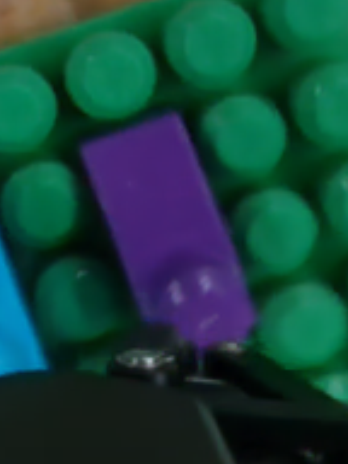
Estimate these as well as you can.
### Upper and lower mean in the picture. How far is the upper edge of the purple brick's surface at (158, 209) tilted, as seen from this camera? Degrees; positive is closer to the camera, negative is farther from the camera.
-8

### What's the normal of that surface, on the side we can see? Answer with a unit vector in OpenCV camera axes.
(-0.01, -0.12, -0.99)

